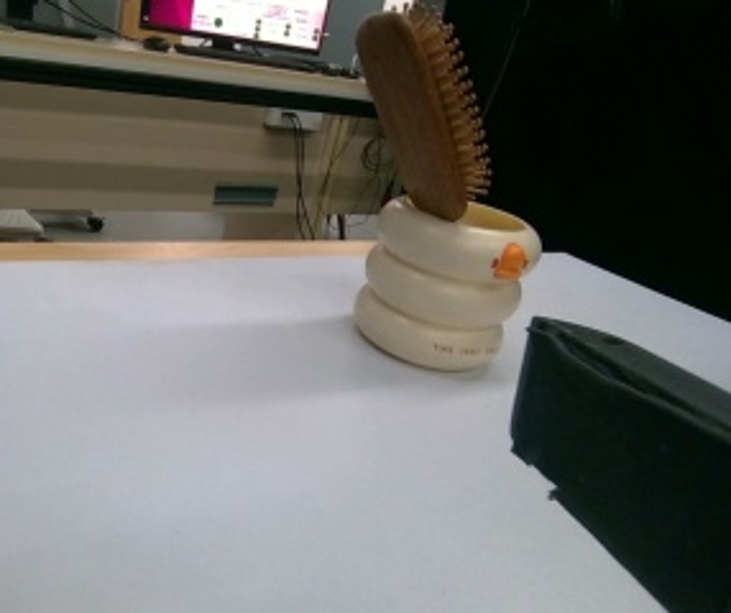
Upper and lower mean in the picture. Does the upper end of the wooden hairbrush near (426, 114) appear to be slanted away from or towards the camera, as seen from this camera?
Towards the camera
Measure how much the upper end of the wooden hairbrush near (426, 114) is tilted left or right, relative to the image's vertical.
20° left
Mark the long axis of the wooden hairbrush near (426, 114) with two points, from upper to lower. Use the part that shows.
(386, 8) and (464, 216)
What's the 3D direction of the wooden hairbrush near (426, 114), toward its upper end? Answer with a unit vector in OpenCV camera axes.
[-0.36, -0.83, -0.44]
